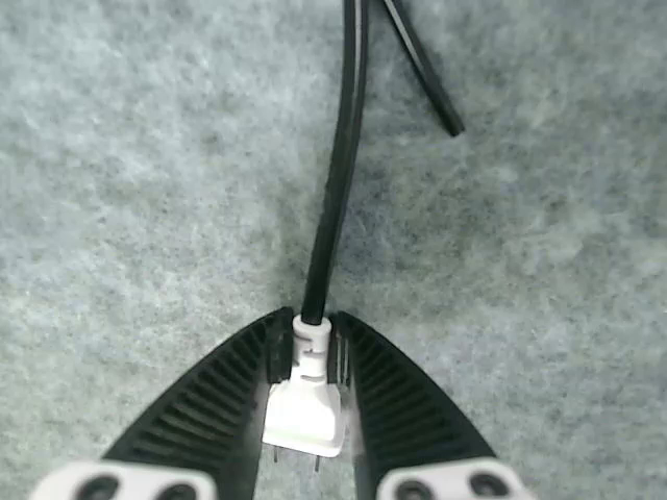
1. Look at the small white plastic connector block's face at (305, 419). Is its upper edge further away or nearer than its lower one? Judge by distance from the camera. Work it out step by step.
Normal (right, down, forward): x=-0.11, y=0.33, z=-0.94
Result: nearer
